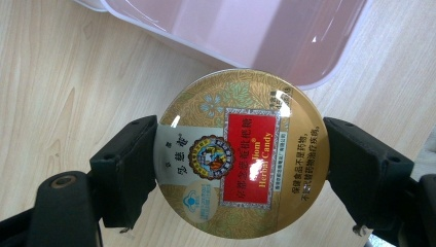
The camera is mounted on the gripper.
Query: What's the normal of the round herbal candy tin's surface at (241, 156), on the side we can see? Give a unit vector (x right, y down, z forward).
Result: x=-0.05, y=0.14, z=-0.99
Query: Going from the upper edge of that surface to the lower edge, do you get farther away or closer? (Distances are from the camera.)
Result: farther away
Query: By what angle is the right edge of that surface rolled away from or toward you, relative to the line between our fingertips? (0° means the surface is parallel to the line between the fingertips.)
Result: 3° toward
